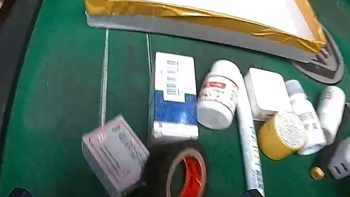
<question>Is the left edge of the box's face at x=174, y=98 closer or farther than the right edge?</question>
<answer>closer</answer>
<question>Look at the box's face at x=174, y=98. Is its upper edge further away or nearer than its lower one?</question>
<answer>further away</answer>
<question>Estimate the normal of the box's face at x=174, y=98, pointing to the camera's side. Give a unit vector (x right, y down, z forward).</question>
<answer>x=0.25, y=-0.49, z=-0.83</answer>
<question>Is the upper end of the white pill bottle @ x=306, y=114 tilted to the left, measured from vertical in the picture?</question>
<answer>yes</answer>
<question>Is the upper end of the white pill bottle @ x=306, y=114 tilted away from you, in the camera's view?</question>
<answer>yes</answer>
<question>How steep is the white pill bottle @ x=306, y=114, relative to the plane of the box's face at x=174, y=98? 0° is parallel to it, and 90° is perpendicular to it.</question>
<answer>8°</answer>
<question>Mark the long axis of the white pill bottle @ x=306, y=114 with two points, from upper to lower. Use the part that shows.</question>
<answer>x=289, y=80 and x=321, y=149</answer>
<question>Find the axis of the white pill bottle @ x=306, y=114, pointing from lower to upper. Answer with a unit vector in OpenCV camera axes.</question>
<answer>x=-0.20, y=-0.80, z=0.57</answer>
